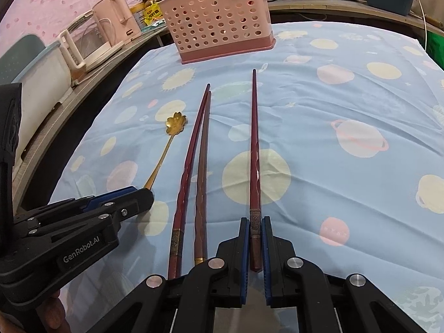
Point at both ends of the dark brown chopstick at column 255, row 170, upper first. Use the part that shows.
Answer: column 254, row 69 and column 255, row 271
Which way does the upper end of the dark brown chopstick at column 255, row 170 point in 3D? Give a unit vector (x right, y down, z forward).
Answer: [0.09, -0.80, 0.60]
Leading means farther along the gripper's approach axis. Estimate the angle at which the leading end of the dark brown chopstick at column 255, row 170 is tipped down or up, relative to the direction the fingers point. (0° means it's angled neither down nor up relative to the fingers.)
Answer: 40° up
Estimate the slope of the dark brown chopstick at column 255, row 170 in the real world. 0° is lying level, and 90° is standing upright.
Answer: 1°
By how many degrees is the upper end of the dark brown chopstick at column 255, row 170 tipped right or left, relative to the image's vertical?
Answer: 0°
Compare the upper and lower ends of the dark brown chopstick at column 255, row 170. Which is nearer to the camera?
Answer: the lower end
